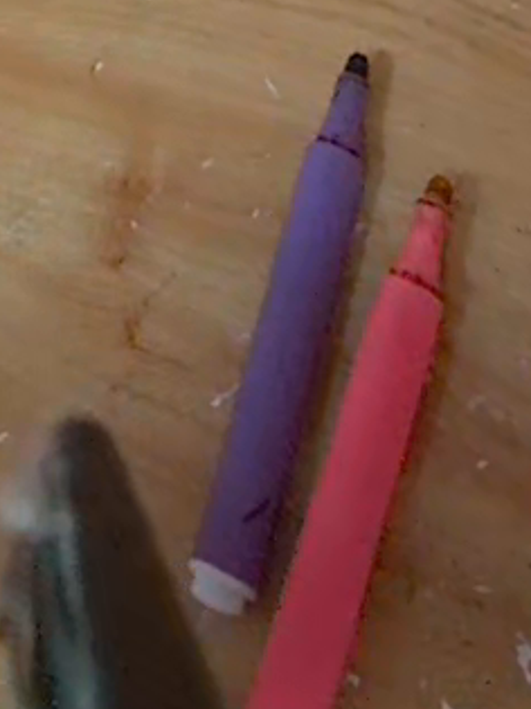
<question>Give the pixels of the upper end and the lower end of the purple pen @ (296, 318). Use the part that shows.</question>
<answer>(364, 53) and (221, 611)</answer>
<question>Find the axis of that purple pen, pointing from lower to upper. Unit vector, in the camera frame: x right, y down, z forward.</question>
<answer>[0.31, -0.92, 0.24]</answer>
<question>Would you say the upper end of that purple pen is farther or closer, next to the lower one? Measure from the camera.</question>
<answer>Farther.</answer>
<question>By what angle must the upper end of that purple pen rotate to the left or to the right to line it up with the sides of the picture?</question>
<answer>Turn it 14 degrees left.</answer>
